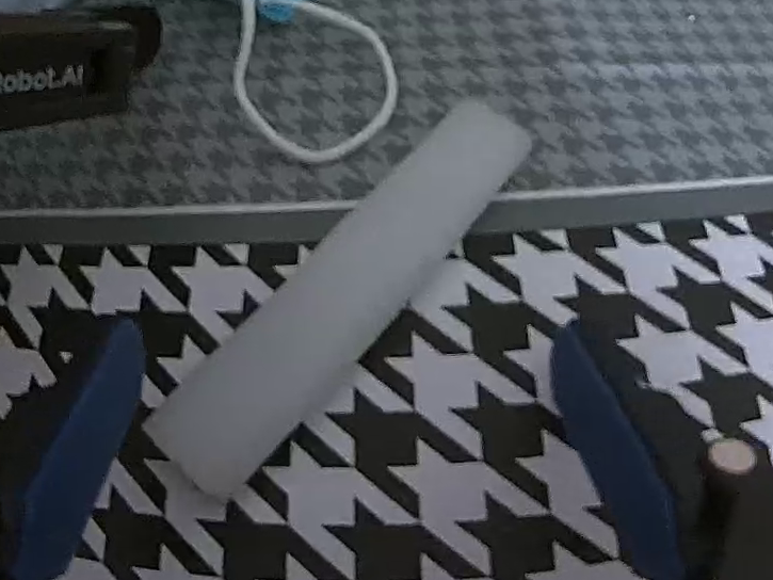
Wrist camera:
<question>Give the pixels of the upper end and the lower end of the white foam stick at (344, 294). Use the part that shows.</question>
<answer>(501, 110) and (181, 471)</answer>
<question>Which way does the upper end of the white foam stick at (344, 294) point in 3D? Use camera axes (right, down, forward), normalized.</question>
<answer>x=0.60, y=-0.72, z=0.35</answer>
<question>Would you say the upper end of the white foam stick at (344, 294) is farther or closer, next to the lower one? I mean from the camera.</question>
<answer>farther</answer>
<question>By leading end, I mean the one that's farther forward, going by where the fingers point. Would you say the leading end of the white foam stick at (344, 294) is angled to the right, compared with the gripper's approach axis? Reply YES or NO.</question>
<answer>YES</answer>
